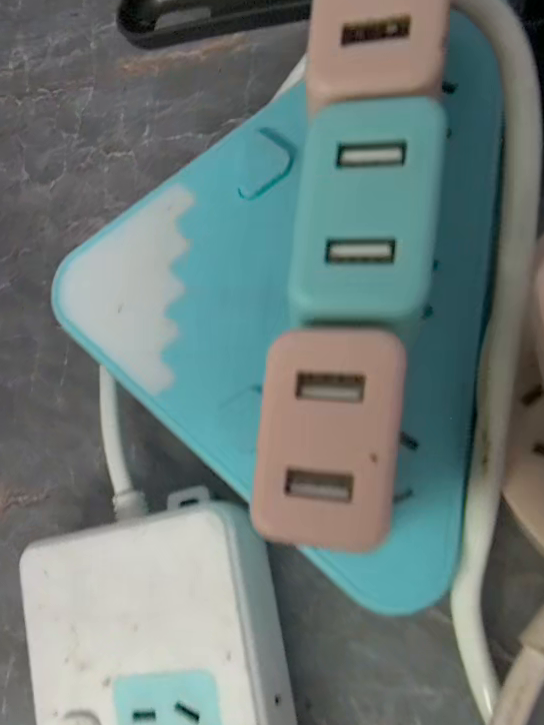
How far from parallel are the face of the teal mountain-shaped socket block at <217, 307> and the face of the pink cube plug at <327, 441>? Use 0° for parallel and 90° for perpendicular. 3 deg
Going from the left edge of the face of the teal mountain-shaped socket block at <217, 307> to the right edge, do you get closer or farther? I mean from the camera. Closer
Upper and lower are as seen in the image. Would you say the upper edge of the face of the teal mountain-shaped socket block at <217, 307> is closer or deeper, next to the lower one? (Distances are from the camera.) Deeper
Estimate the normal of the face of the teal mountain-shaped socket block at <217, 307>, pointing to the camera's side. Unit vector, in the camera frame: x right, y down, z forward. [-0.16, -0.29, -0.94]
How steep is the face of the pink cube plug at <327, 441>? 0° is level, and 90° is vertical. 7 deg
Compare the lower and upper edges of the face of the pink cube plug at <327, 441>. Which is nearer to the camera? Lower
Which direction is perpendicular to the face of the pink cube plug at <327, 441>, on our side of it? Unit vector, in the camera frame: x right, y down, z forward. [-0.18, -0.24, -0.95]
